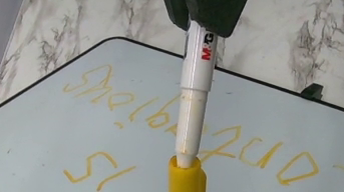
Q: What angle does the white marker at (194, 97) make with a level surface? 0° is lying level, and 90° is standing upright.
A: 36 degrees
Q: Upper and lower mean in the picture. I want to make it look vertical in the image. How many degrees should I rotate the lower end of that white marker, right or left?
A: Turn it 8 degrees right
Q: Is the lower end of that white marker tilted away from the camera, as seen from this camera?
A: Yes
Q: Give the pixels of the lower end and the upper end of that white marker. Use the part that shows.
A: (184, 167) and (204, 23)
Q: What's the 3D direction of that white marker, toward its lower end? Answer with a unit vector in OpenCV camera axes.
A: [-0.12, 0.96, 0.24]
